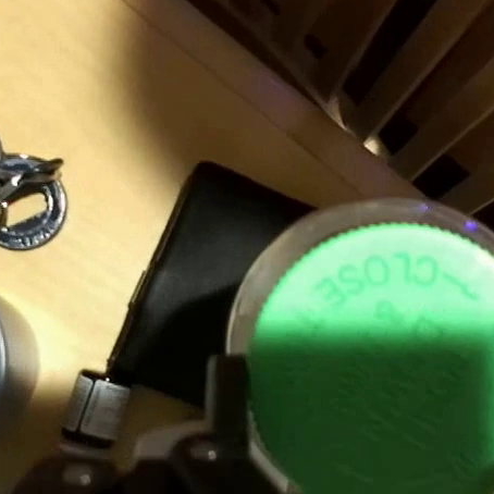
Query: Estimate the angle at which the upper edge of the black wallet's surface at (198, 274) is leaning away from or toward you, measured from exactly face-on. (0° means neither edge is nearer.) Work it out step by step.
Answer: Normal (right, down, forward): (0.00, -0.12, -0.99)
Result: away from me by 5°
